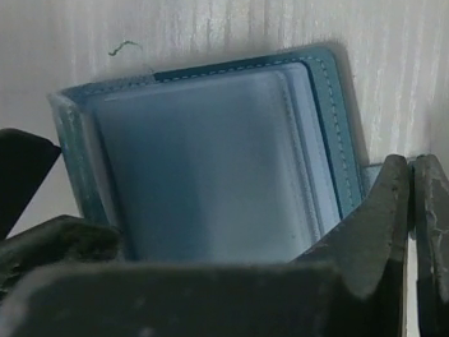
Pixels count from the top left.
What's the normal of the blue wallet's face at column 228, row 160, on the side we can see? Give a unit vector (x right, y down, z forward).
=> x=-0.24, y=0.33, z=-0.91
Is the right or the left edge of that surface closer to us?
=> The right edge
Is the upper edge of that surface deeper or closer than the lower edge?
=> Closer
